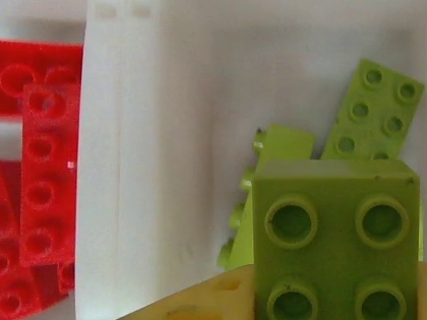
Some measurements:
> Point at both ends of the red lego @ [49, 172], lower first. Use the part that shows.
[47, 265] and [50, 82]
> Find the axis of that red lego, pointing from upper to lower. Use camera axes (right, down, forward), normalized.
x=0.02, y=1.00, z=-0.02
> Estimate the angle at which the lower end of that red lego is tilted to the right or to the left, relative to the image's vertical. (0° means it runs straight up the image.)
To the left by 1 degree
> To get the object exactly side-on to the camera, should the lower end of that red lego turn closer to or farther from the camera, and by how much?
0 degrees
